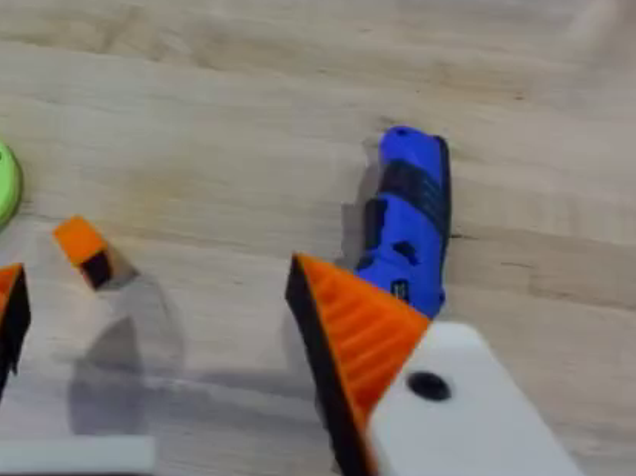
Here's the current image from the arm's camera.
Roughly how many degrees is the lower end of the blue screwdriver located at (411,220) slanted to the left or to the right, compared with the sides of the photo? 5 degrees to the left
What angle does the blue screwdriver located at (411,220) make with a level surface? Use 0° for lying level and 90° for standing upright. 4 degrees
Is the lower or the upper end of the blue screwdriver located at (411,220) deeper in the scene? The upper end
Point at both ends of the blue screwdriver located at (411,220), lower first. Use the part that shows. (403,314) and (419,125)
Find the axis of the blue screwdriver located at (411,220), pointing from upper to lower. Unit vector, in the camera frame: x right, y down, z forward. (-0.13, 0.93, -0.34)
